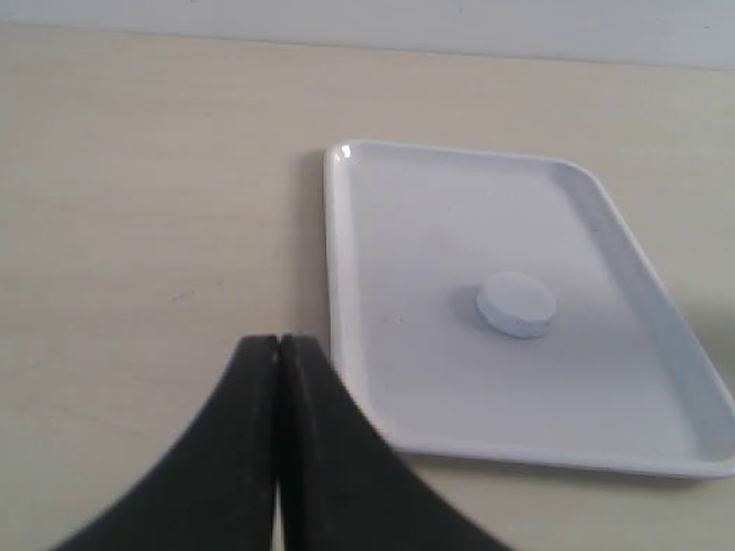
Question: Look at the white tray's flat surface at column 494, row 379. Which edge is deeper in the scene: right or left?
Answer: right

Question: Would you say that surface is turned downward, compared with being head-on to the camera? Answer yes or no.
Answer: no

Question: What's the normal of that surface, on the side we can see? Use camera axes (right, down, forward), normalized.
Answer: x=0.16, y=-0.74, z=-0.65

